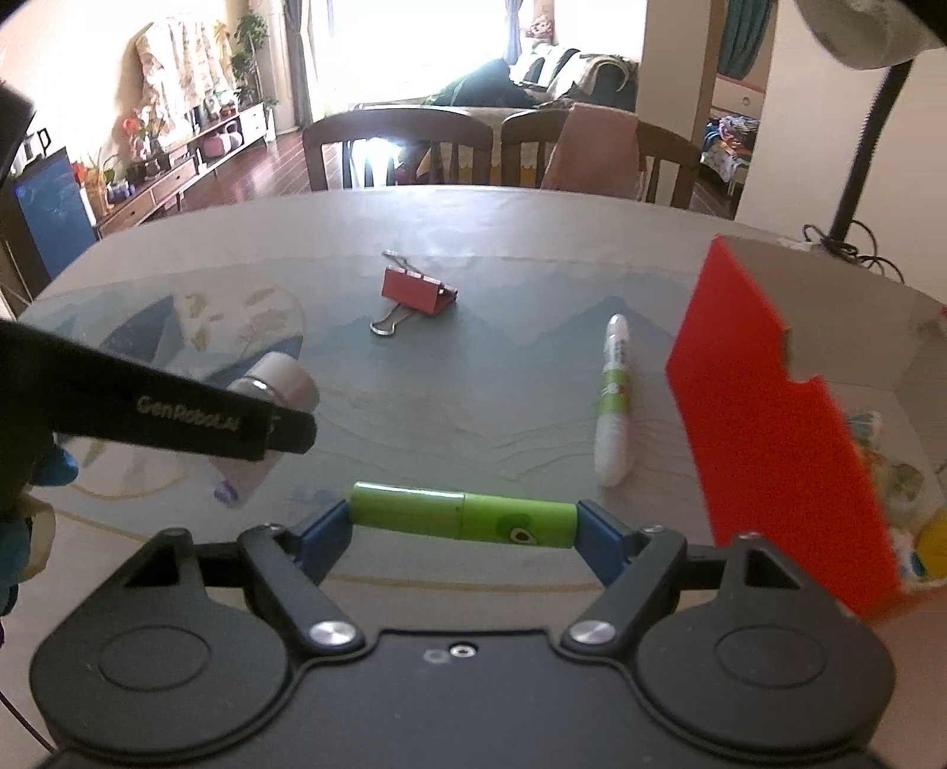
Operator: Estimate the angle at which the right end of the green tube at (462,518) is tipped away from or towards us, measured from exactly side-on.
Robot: 2 deg away from us.
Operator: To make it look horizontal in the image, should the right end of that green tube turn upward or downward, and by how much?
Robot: Turn it 6 deg upward.
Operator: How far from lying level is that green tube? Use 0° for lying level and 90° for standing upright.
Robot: 6 deg.
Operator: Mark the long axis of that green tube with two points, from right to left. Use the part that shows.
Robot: (576,528) and (349,502)
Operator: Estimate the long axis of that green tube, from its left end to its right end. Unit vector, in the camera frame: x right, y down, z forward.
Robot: x=0.99, y=0.12, z=0.03
